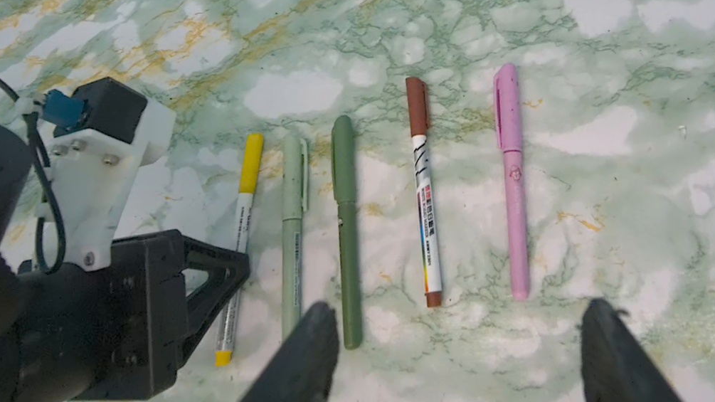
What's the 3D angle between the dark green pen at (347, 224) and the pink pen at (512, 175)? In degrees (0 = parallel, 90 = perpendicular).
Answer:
8°
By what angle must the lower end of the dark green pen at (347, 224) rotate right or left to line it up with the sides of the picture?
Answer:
turn it 3° left
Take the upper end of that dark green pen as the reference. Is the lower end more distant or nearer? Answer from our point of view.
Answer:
nearer
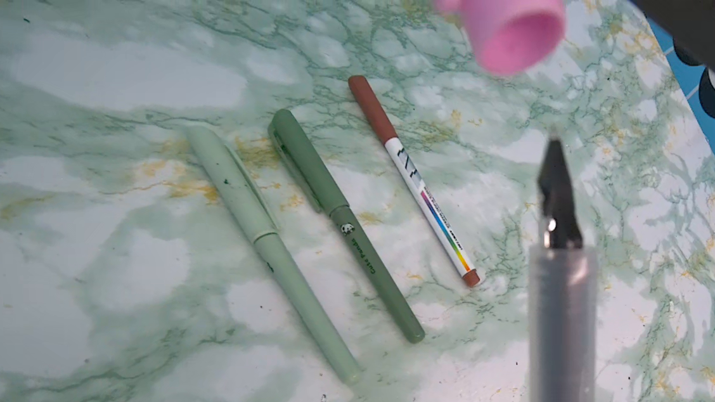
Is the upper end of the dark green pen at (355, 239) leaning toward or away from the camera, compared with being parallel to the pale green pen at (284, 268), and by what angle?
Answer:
0°
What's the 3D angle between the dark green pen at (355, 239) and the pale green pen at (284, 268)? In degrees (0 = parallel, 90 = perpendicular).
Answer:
3°
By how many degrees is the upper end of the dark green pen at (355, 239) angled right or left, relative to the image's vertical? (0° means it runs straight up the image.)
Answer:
33° left
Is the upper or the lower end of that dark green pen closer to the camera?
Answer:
lower
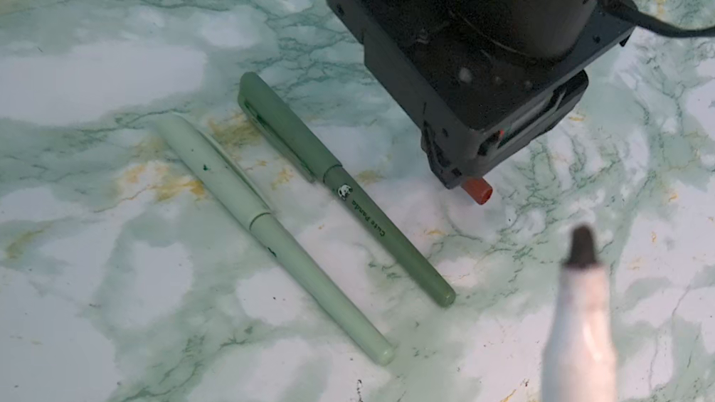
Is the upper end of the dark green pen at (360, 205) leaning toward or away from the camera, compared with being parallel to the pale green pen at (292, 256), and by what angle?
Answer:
0°
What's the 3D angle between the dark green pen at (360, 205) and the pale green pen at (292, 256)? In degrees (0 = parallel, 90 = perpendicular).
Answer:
2°
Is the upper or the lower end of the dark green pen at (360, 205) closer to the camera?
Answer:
lower
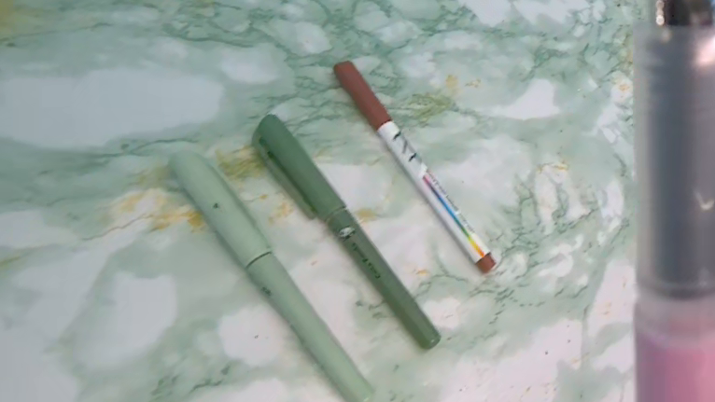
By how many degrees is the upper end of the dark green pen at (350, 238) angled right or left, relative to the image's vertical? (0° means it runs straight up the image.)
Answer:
39° left
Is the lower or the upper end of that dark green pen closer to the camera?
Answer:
lower
